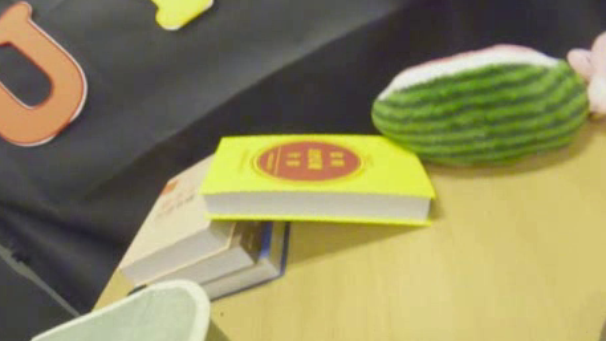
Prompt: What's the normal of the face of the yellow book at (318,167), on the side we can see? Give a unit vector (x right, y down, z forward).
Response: x=-0.05, y=-0.89, z=-0.45

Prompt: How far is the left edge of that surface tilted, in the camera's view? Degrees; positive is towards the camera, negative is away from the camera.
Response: -4

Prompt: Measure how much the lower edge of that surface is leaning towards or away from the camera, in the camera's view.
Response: towards by 63°

